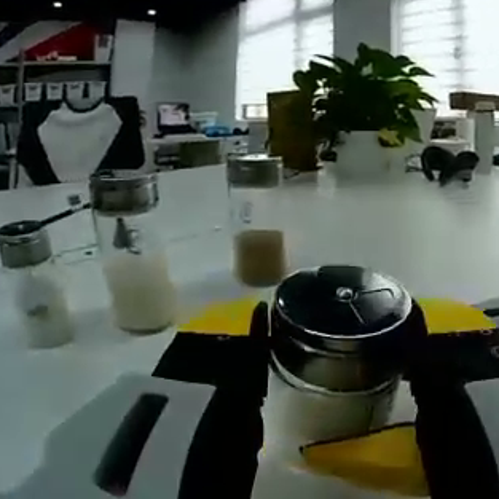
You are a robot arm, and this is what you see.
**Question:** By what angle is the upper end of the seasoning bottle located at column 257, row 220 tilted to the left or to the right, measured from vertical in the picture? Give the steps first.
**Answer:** Ends: upper column 252, row 155; lower column 265, row 285
Result: 6° left.

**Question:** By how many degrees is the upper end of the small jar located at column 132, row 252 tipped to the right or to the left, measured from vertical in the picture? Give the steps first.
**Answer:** Ends: upper column 121, row 171; lower column 151, row 332
Result: 11° left.

